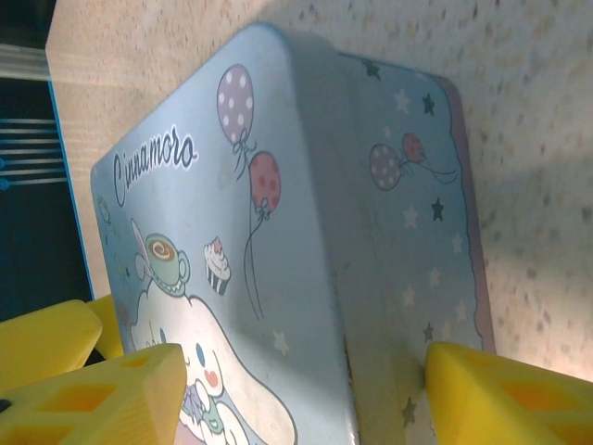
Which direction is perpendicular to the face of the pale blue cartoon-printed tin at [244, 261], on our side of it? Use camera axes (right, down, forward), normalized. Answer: x=-0.74, y=0.15, z=-0.65
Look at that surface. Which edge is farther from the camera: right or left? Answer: The left edge.
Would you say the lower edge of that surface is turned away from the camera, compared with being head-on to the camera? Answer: Yes.
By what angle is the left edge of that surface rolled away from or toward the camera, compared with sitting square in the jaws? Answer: 47 degrees away from the camera.
